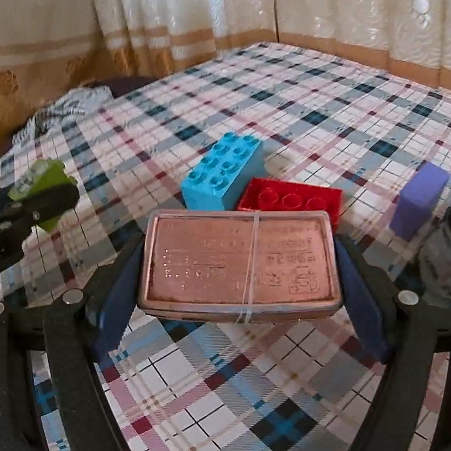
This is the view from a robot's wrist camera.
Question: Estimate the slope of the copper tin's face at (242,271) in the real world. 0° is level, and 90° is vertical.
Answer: 13°.

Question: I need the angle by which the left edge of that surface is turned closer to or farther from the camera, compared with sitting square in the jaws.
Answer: 0°.

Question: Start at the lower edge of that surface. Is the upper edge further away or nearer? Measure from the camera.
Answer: Further away.

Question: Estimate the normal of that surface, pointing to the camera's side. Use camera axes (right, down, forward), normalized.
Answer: x=-0.03, y=-0.48, z=-0.88

